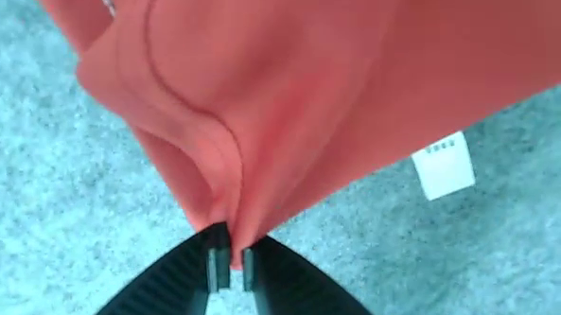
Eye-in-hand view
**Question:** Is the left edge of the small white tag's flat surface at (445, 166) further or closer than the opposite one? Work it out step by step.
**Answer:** Normal (right, down, forward): (0.22, 0.60, -0.77)
Result: closer

